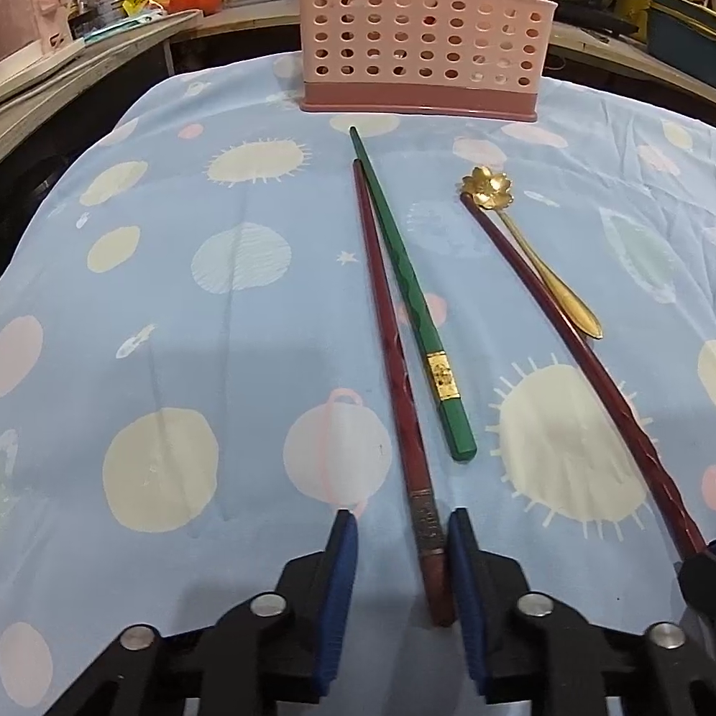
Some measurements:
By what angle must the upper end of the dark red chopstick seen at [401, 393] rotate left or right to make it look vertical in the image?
turn it right by 11 degrees

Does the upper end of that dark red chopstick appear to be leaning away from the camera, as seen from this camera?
yes

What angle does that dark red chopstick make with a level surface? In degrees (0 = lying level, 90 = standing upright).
1 degree

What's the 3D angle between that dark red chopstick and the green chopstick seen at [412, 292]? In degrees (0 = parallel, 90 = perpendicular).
3 degrees

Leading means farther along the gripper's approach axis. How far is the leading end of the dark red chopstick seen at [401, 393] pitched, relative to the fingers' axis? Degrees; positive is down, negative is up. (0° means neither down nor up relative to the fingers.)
-44

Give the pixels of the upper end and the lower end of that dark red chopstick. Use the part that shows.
[355, 160] and [445, 626]

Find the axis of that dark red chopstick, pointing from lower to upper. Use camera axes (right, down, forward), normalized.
x=-0.11, y=-0.79, z=0.60

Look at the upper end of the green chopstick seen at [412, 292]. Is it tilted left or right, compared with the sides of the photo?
left

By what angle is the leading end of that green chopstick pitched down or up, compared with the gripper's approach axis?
up by 44 degrees

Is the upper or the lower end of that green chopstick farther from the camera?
upper

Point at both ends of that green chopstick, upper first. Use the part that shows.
[352, 127] and [467, 461]

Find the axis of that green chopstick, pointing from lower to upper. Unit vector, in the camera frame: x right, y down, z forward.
x=-0.16, y=-0.78, z=0.60

